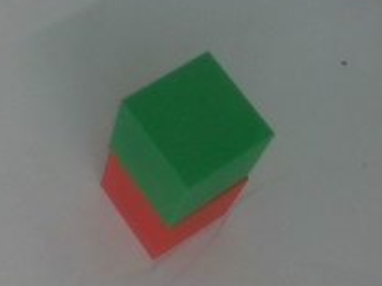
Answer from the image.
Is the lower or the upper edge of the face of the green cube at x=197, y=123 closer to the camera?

Lower

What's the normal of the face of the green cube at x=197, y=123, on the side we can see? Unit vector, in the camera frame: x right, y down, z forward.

x=0.12, y=-0.33, z=-0.94

